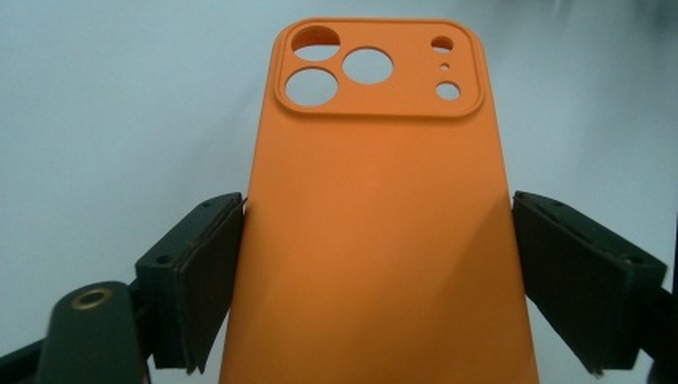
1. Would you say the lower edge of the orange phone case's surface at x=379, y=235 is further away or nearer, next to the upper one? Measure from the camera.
Nearer.
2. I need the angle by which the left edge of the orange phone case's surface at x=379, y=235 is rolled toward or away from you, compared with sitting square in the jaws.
0 deg.
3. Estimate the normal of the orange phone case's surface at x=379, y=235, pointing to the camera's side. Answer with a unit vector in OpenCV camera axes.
x=-0.01, y=-0.38, z=-0.92
